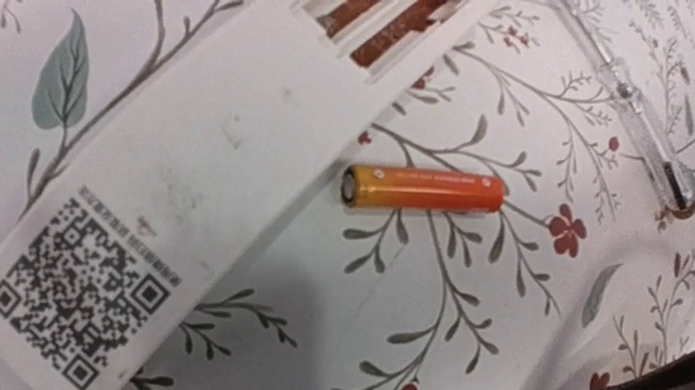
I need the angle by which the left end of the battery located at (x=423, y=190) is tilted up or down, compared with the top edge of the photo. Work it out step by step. Ends: left (x=341, y=185); right (x=504, y=197)
Result: 4 deg up
